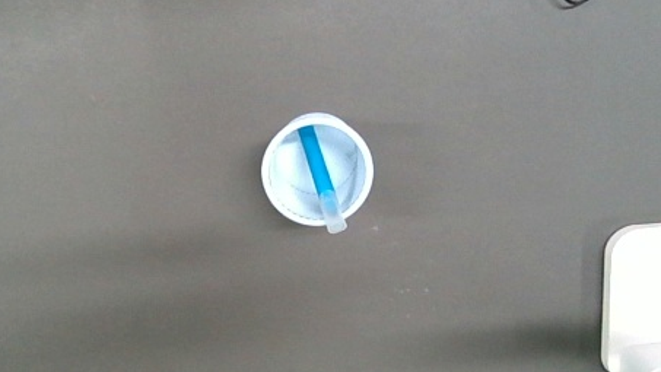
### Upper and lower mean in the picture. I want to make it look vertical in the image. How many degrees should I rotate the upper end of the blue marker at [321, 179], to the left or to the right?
turn it to the right by 17°

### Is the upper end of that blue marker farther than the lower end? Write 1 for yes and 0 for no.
1

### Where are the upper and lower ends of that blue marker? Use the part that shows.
[305, 126] and [337, 232]

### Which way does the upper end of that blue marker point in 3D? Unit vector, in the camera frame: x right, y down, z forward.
[-0.24, -0.76, 0.61]

